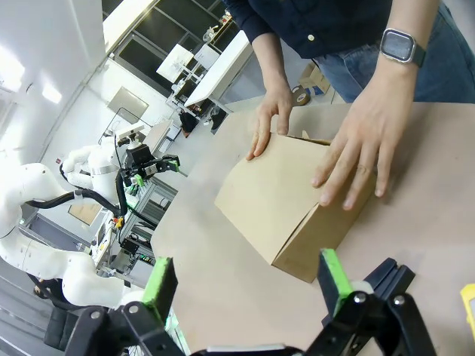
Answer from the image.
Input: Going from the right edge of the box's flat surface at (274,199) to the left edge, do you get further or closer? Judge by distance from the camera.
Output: Further.
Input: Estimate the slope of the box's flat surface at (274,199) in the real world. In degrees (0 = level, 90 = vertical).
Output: 2°.
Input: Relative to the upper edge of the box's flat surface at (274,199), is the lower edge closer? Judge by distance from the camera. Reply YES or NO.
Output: YES
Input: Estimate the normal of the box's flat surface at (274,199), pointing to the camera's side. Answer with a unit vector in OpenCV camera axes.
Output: [-0.72, -0.52, -0.46]
